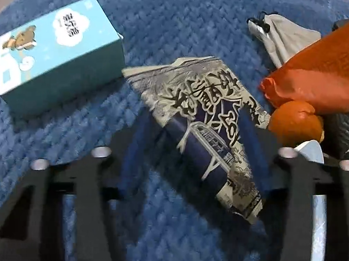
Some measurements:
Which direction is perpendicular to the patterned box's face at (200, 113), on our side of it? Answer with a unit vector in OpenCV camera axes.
[0.32, -0.47, -0.82]
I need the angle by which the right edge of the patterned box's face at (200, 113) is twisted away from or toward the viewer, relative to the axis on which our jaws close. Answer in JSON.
{"direction": "away", "degrees": 22}
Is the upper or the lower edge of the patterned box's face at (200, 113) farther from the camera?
the upper edge
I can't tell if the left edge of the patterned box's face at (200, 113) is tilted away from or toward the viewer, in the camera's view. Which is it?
toward
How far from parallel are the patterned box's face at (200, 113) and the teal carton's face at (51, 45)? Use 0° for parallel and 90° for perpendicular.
18 deg
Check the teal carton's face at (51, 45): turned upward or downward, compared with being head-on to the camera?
up
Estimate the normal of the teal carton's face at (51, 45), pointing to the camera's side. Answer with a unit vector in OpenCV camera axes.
[0.07, -0.35, -0.94]
